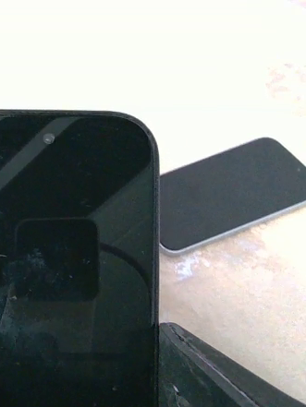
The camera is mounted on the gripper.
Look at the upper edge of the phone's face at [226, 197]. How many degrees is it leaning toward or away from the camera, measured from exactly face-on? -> 37° away
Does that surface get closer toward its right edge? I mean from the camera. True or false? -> false
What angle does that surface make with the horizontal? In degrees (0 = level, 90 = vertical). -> 1°
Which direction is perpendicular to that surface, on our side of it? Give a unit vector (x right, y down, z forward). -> x=0.19, y=-0.55, z=-0.81
